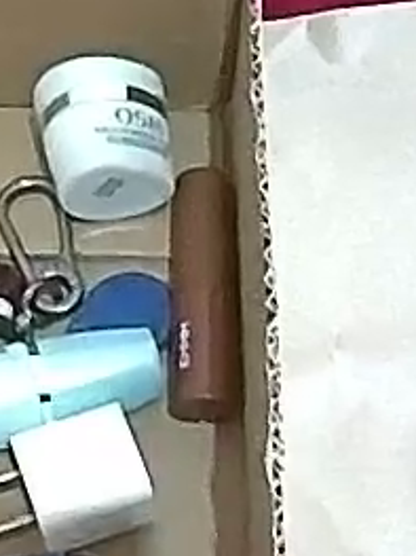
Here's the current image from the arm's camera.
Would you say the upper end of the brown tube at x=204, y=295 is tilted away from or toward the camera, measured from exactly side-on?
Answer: Away from the camera.
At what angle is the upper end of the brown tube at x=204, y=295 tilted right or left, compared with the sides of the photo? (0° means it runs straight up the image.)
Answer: 2 deg left.
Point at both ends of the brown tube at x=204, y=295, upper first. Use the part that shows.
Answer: x=200, y=168 and x=208, y=423
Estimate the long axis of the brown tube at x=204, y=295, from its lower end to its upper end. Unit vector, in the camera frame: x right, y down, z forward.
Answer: x=-0.03, y=-0.85, z=0.52
